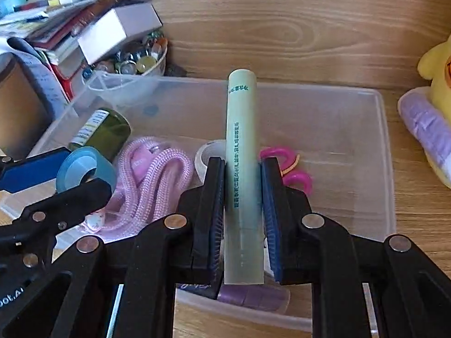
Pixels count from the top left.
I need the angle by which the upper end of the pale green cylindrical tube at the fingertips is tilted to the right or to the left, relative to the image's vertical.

1° left

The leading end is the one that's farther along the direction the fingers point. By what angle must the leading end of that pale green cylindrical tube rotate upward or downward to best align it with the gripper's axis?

turn it 39° down

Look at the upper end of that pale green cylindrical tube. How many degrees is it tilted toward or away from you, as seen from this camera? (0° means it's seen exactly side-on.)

24° away

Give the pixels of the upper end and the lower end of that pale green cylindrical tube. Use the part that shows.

column 241, row 69 and column 244, row 285

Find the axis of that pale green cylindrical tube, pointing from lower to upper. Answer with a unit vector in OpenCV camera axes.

(0.02, -0.93, 0.37)

